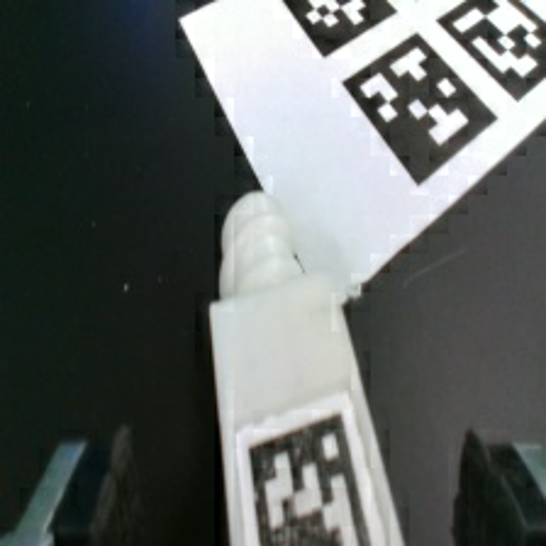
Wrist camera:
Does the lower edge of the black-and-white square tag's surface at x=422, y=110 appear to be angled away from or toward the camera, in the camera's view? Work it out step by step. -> Normal (right, down, forward): x=-0.02, y=-0.66, z=-0.75
Result: Toward the camera.
